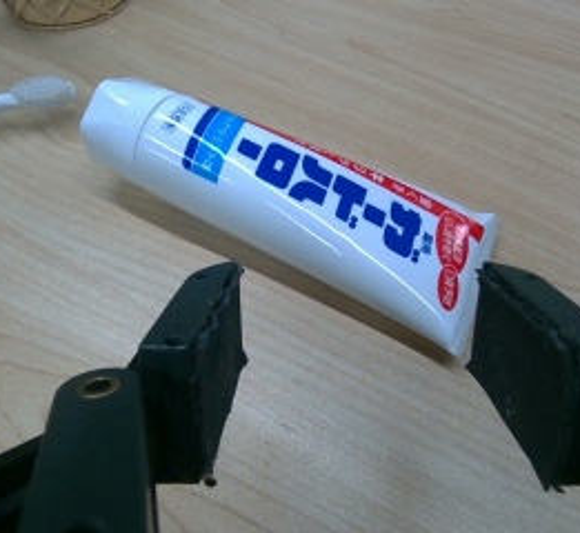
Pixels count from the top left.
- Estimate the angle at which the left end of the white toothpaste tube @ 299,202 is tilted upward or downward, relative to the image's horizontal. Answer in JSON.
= {"direction": "up", "degrees": 26}
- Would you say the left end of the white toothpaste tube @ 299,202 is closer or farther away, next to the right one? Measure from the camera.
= Farther away
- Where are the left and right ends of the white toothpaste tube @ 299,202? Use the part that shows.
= 91,103 and 492,295
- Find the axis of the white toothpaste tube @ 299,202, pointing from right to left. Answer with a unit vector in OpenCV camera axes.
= (-0.89, -0.44, 0.12)
